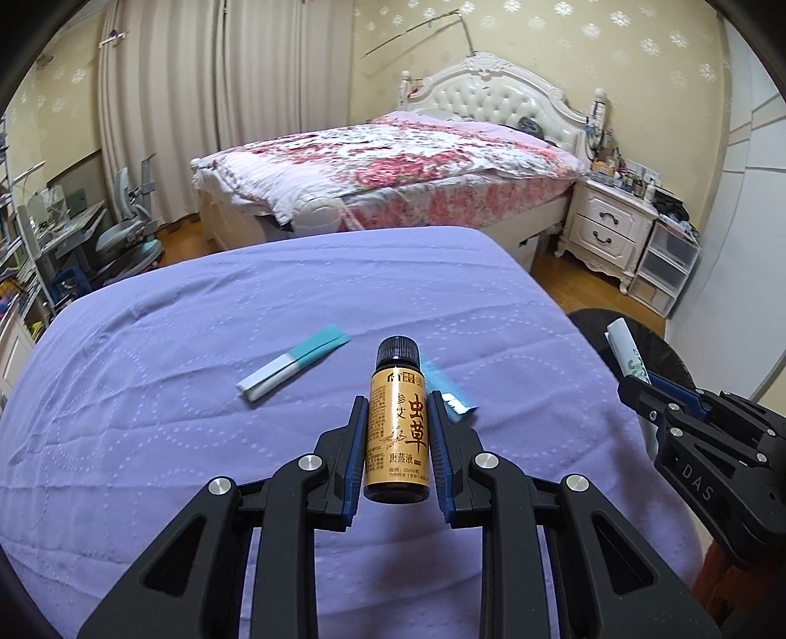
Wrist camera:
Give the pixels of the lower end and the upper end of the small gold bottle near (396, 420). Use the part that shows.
(396, 503) and (396, 336)
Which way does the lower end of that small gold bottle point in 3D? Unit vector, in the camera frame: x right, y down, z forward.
(-0.01, 0.67, -0.74)
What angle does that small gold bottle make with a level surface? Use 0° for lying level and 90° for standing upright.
1°.
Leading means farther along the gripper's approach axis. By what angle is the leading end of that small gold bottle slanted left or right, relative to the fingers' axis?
0°.
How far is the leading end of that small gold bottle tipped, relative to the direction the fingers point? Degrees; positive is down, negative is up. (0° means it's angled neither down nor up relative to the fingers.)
-29
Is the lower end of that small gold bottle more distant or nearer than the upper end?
Nearer.
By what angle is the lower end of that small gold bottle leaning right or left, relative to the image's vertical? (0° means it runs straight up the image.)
0°.
